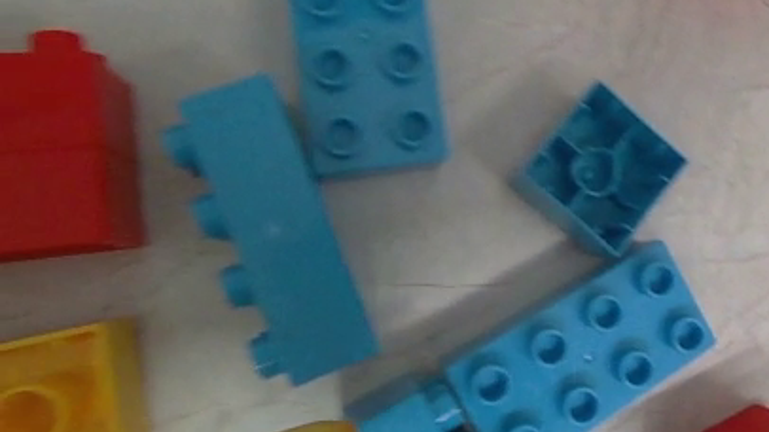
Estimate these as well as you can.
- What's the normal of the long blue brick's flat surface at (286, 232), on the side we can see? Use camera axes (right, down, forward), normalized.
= (0.04, -0.06, -1.00)
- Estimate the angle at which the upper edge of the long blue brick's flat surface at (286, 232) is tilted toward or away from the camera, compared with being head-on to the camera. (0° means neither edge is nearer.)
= Away by 2°.
